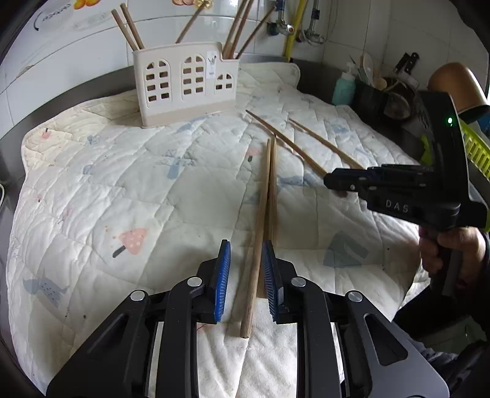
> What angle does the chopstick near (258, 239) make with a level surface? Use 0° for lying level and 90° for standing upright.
1 deg
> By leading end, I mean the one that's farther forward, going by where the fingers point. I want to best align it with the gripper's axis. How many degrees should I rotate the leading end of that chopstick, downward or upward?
turn it 30 deg down
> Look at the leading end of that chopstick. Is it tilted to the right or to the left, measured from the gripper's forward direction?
right
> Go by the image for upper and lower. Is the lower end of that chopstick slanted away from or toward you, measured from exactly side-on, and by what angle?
45 deg toward
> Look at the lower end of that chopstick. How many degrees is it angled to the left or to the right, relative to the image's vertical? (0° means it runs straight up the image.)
7 deg left
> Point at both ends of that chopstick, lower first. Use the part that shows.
(244, 338) and (269, 139)
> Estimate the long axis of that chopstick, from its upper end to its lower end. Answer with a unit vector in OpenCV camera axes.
(-0.15, 0.71, -0.69)
